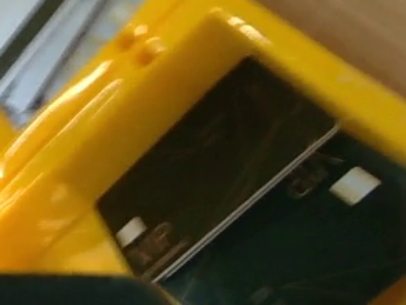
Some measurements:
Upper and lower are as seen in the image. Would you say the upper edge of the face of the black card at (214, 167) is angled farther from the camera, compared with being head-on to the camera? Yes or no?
Yes
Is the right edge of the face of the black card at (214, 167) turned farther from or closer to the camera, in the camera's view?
Closer
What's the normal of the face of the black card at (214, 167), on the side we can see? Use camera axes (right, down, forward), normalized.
x=-0.54, y=-0.33, z=-0.78
